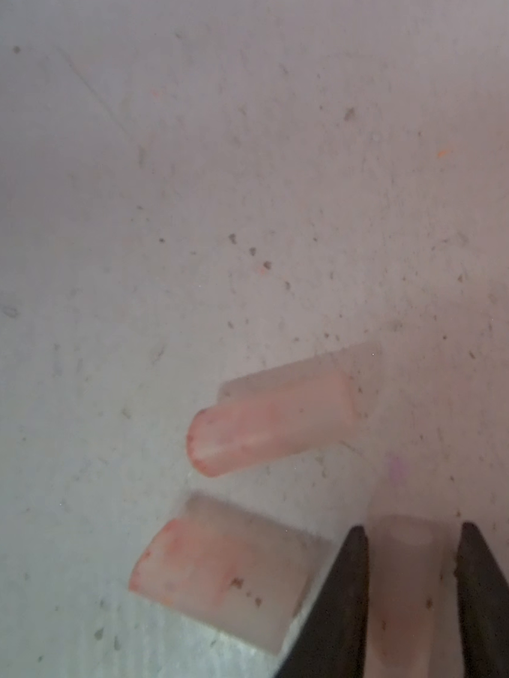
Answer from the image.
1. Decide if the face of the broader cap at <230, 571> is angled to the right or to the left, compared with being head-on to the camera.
left
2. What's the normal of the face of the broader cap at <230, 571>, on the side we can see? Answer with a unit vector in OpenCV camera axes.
x=-0.35, y=0.00, z=-0.94
